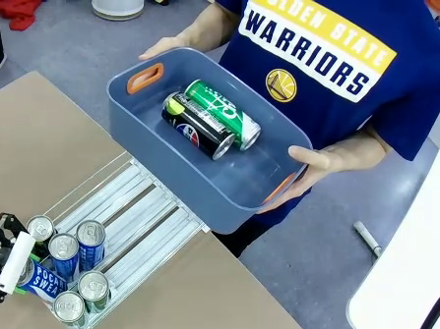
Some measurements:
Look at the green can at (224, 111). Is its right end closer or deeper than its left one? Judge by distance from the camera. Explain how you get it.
Ends: right (256, 139); left (190, 83)
Axis, left to right (right, down, forward): (0.73, 0.67, -0.12)
Result: Closer.
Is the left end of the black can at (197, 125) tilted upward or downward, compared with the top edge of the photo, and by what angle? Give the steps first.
Ends: left (165, 100); right (227, 150)
Result: Upward by 39°.
